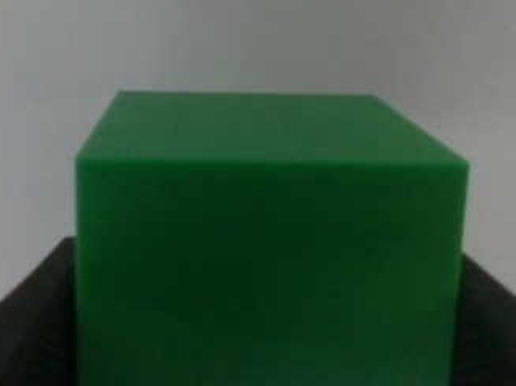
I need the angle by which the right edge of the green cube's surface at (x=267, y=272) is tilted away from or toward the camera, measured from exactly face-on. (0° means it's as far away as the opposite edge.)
5 degrees away from the camera.
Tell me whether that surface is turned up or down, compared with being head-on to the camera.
Down.
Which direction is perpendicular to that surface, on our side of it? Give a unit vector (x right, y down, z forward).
(0.08, 0.28, -0.96)
